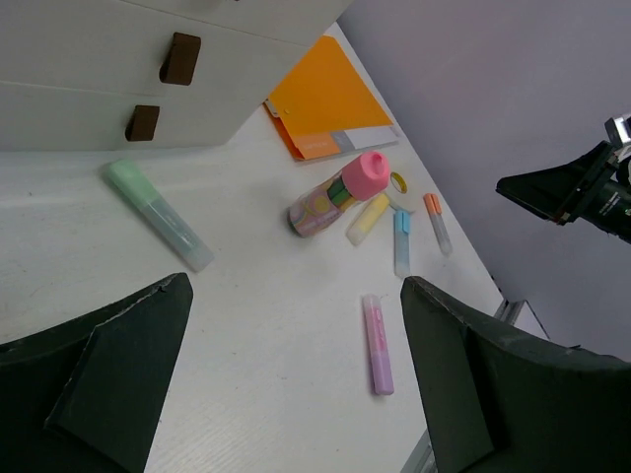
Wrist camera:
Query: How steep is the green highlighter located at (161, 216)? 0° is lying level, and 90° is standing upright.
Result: 4°
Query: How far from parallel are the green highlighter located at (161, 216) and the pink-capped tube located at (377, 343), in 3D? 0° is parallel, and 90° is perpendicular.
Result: 59°
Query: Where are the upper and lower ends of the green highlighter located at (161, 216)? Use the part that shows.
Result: (112, 162) and (206, 264)
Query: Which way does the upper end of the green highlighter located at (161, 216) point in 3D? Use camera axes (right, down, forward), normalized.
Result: x=-0.61, y=-0.75, z=-0.25
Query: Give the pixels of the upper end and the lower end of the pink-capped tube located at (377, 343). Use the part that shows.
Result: (370, 294) and (385, 395)
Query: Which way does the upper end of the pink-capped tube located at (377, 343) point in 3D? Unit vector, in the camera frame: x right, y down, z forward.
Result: x=-0.06, y=-0.82, z=0.57
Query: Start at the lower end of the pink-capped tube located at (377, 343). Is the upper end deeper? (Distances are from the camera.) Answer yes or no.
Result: yes
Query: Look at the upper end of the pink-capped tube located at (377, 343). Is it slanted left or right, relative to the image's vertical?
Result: left
